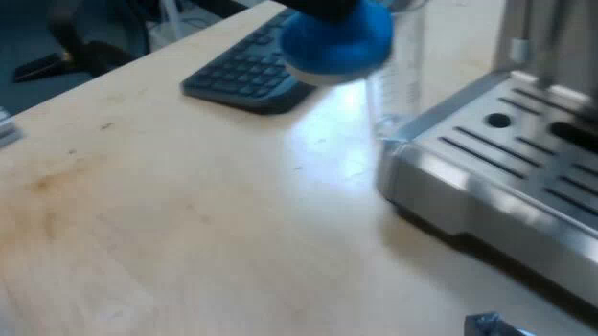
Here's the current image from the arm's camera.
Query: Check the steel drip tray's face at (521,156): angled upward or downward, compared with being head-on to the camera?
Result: up
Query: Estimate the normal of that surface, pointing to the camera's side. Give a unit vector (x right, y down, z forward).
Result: (-0.13, -0.78, -0.61)
